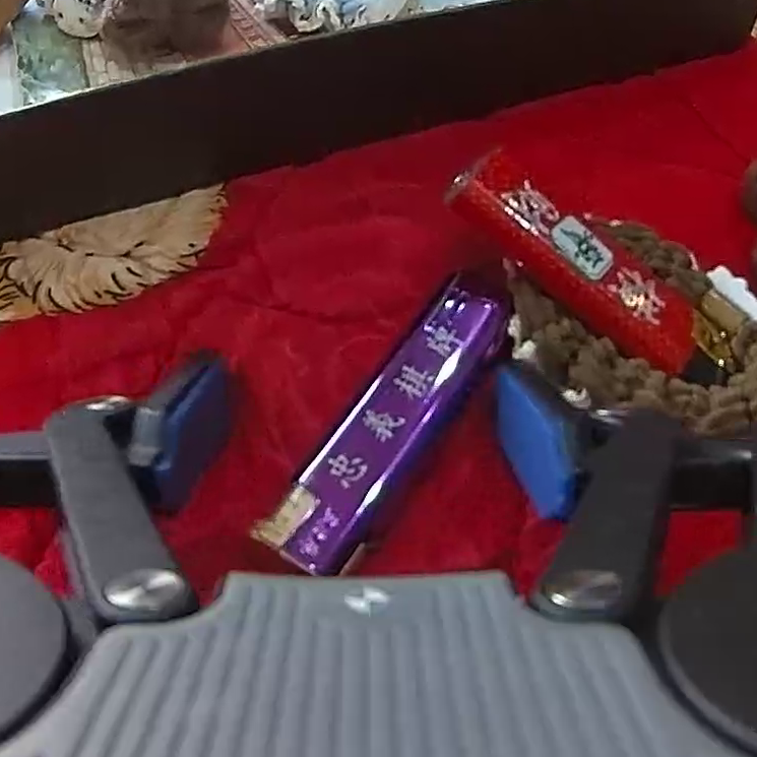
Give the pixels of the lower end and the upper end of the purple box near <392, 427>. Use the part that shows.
<290, 564> and <490, 286>

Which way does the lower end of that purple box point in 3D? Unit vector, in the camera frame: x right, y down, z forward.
x=-0.53, y=0.71, z=-0.47

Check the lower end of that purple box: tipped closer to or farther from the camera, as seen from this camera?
closer to the camera

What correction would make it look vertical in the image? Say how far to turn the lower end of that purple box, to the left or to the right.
turn it to the right by 36°

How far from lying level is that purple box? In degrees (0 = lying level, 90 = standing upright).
1°

